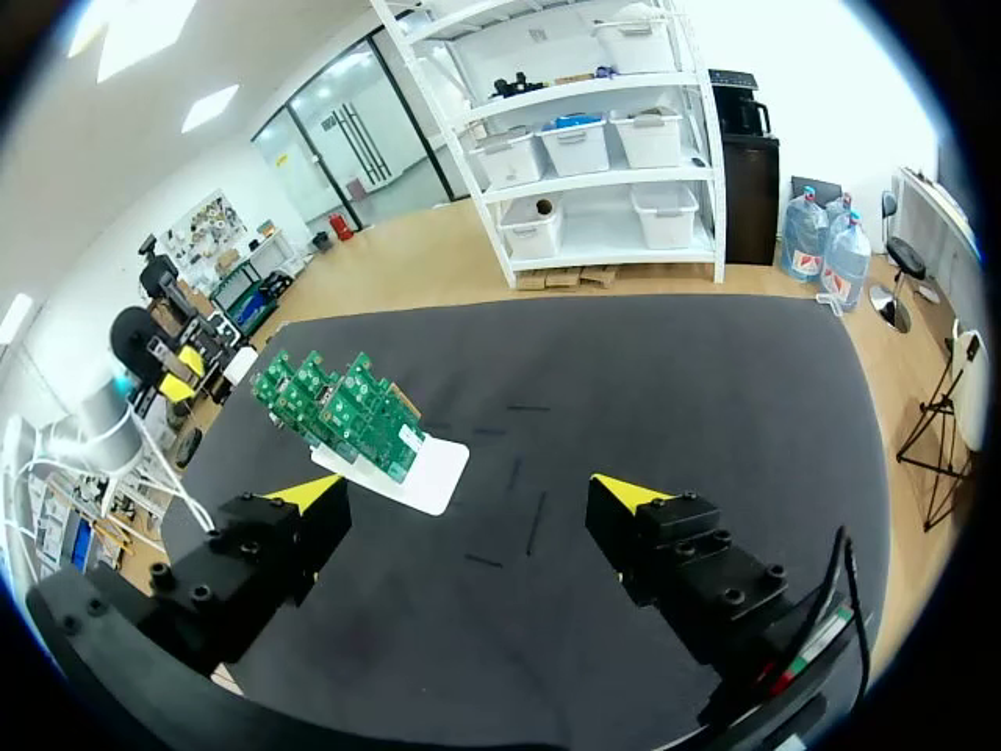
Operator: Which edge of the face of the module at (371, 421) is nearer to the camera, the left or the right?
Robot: The left edge
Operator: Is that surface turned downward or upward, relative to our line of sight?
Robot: Downward
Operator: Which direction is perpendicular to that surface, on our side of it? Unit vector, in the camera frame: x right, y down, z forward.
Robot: (0.90, 0.09, -0.44)
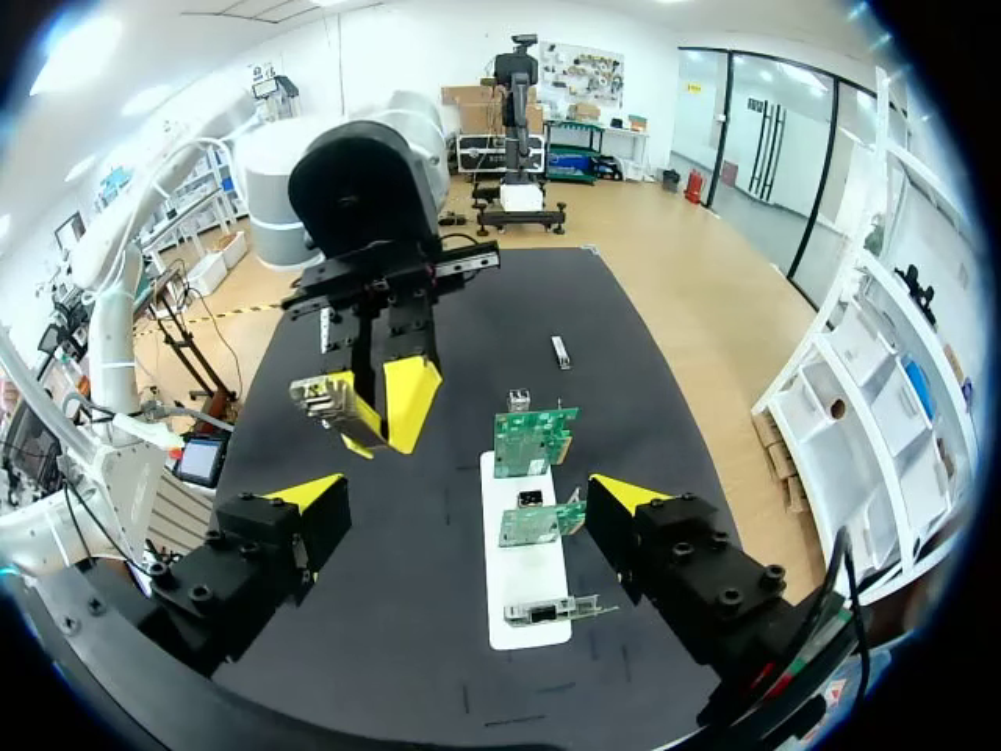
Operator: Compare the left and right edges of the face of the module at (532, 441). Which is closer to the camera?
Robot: The left edge
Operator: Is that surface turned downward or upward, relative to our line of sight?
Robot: Downward
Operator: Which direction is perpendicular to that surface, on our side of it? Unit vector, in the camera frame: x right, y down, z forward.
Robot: (0.09, 0.76, -0.64)
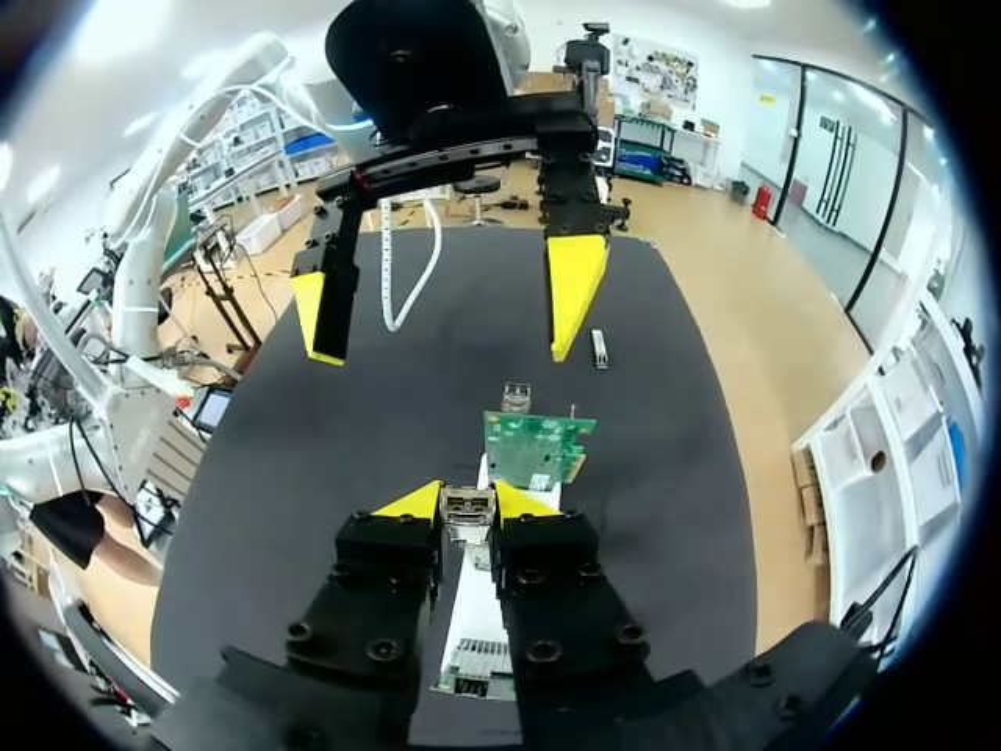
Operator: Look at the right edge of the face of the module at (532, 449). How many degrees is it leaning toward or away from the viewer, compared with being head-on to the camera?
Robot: 7 degrees toward the viewer
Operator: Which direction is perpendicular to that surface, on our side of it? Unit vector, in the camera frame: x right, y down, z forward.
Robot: (-0.10, 0.76, -0.64)
